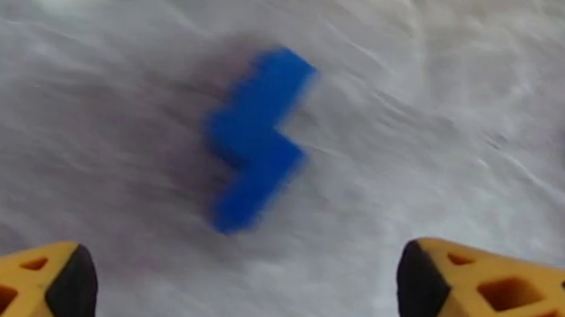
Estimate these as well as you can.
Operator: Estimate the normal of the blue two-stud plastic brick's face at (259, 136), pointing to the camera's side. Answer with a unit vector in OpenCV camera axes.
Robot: [0.17, -0.18, -0.97]
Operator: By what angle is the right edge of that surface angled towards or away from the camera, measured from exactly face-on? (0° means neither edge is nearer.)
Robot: Away by 7 deg.
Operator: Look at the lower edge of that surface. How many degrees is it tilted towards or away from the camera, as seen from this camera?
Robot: Towards by 13 deg.
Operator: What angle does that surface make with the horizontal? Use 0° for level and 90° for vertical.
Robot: 0 deg.
